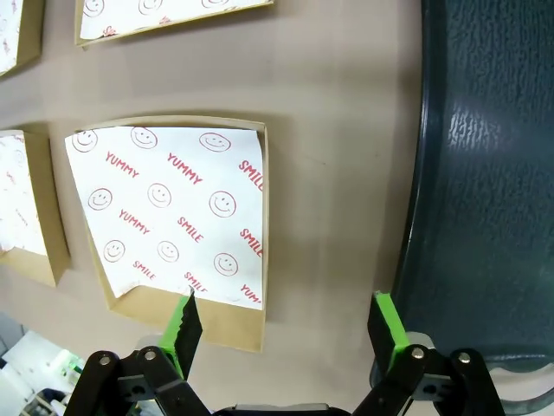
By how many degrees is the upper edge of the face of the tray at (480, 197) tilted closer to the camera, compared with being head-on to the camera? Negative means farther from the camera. 18
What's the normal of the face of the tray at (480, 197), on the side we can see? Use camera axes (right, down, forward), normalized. (-0.24, 0.33, -0.92)
